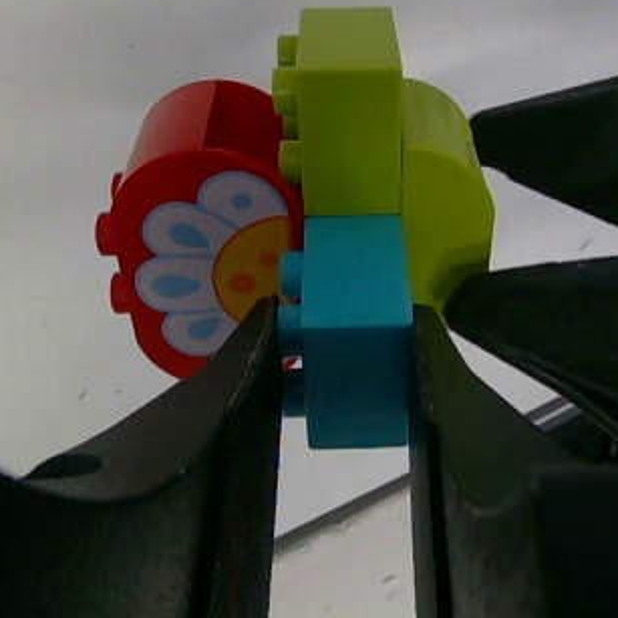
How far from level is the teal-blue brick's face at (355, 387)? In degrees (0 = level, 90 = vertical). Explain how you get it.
Normal (right, down, forward): (0.00, 0.58, -0.81)
Up: (0.46, 0.34, -0.82)
Result: 30 deg
